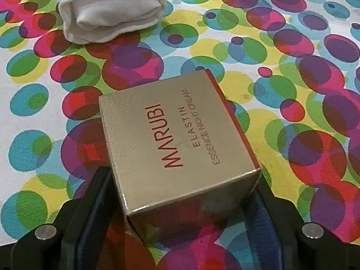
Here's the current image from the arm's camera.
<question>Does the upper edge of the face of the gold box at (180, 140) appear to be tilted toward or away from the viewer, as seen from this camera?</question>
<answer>away</answer>
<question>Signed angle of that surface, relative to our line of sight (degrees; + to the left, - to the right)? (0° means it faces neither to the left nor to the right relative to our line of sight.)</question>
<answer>2</answer>
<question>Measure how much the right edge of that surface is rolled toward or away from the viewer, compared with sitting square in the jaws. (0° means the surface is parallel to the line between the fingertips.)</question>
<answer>2 degrees toward</answer>
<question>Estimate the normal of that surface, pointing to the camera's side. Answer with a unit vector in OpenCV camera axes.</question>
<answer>(-0.02, -0.50, -0.87)</answer>
